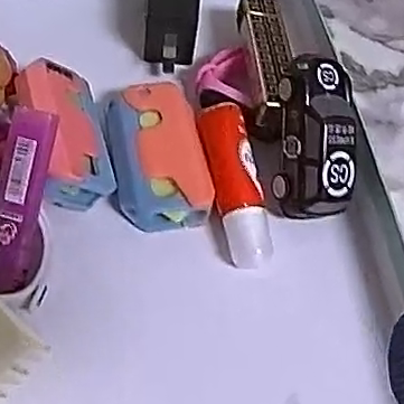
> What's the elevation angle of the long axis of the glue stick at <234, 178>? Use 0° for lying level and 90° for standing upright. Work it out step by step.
Ends: upper <214, 89>; lower <253, 268>
Axis, lower to upper (right, down, forward): [-0.19, -0.94, 0.27]
Up: [0.11, -0.50, -0.86]
Result: 12°.
